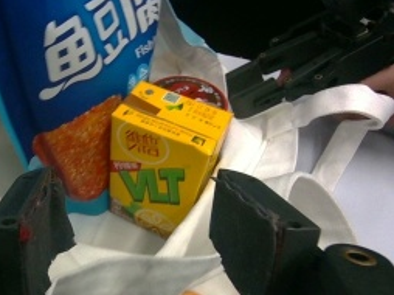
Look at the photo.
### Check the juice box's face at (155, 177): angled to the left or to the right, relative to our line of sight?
Left.

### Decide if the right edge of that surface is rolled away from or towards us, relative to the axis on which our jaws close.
Towards.

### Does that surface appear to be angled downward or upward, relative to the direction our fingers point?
Down.

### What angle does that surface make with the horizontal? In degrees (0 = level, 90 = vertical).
88°.

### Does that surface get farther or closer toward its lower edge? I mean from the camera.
Farther.

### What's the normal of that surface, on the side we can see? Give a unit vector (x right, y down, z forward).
x=-0.33, y=0.60, z=-0.73

